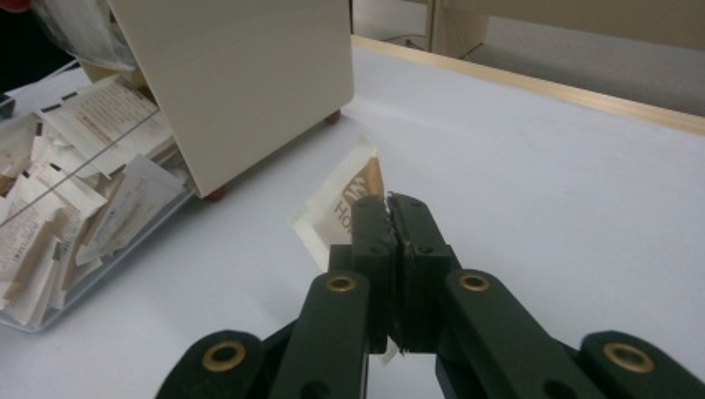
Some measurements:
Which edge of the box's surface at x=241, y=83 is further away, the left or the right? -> right
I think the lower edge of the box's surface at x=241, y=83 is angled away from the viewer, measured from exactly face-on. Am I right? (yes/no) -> yes
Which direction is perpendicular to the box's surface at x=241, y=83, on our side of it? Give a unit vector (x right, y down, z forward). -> [0.76, 0.41, -0.50]
